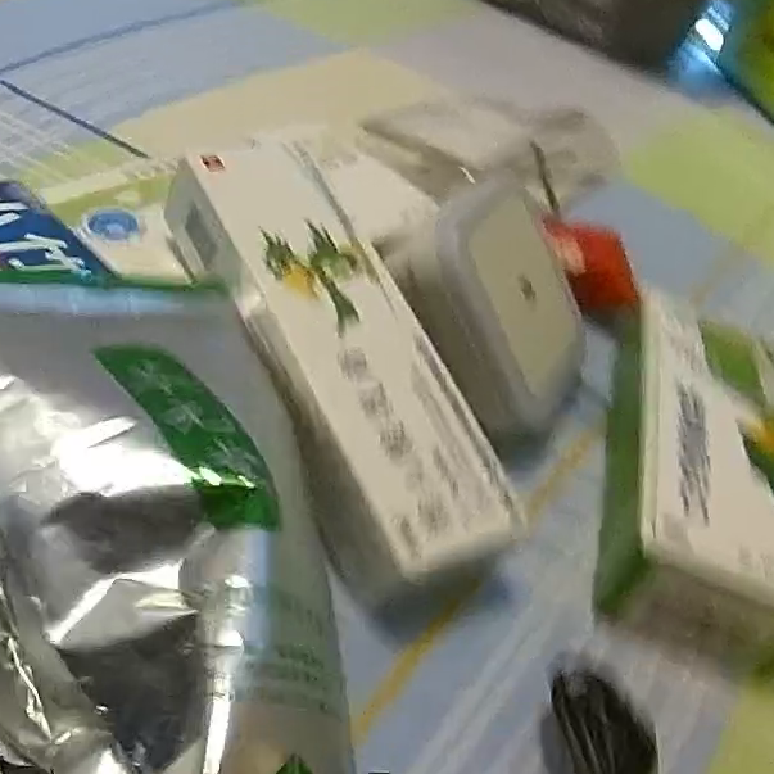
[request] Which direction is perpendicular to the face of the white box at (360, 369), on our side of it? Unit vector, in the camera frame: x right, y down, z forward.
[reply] x=0.38, y=-0.54, z=-0.75
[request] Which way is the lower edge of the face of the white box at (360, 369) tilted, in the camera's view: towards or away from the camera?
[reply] towards
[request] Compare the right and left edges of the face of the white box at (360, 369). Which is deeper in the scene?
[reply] right
